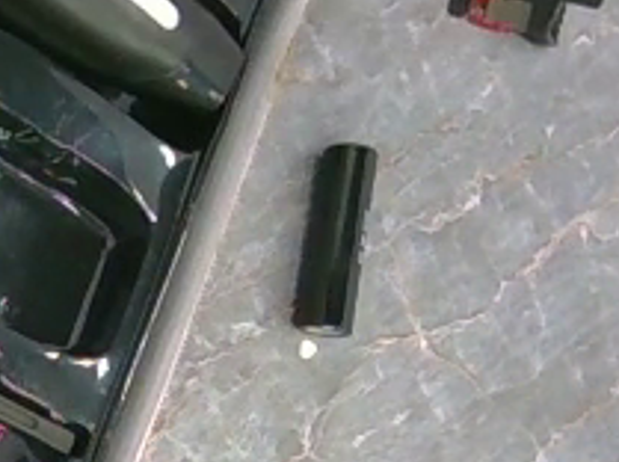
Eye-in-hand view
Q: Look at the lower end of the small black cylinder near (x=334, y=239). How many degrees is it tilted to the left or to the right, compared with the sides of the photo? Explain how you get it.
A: Ends: lower (x=318, y=334); upper (x=349, y=142)
Result: To the left by 9 degrees
